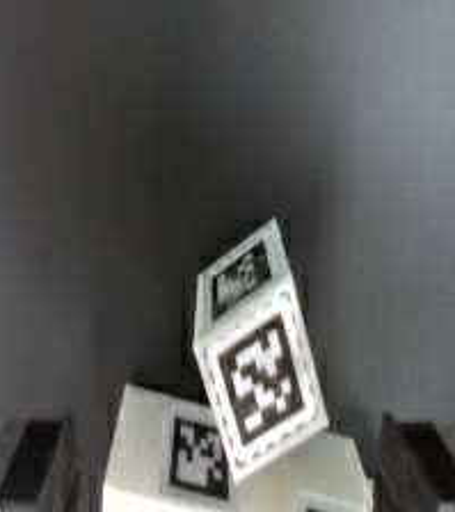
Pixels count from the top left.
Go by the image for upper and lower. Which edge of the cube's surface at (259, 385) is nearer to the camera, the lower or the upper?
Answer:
upper
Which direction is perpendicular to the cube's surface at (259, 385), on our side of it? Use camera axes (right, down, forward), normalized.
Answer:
[0.03, 0.34, -0.94]
